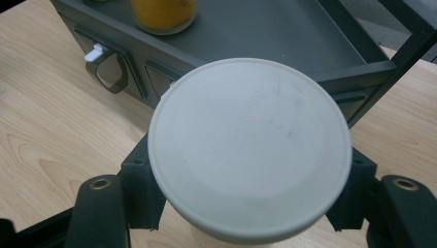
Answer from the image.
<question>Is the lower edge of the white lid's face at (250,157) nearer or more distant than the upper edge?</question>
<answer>Nearer.</answer>
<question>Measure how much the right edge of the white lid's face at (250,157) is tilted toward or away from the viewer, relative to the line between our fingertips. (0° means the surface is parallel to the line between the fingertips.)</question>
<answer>Toward the viewer by 2 degrees.</answer>
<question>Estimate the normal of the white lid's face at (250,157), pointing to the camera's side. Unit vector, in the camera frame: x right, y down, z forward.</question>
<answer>x=-0.02, y=-0.53, z=-0.85</answer>
